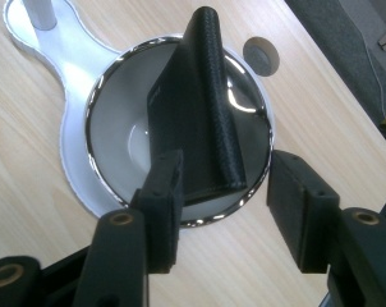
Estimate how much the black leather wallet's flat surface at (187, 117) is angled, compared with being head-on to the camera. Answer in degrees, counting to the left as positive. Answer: 67
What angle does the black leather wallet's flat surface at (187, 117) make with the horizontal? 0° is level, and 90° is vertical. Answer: 85°.
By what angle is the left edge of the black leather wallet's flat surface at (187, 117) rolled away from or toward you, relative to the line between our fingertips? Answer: 65° away from me.
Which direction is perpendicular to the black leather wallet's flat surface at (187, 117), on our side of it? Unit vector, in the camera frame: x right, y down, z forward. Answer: (-0.91, 0.01, -0.41)
